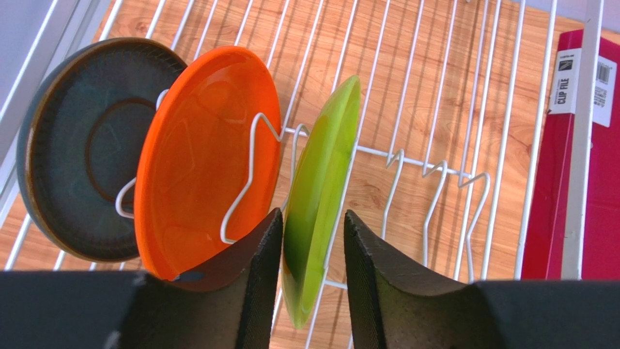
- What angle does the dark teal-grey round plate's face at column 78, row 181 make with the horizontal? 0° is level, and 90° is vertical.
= 69 degrees
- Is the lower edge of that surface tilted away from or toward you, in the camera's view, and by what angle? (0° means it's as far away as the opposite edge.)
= 2 degrees away
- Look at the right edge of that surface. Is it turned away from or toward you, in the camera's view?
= away
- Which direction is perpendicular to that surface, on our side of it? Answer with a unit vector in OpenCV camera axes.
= [0.94, 0.03, -0.33]
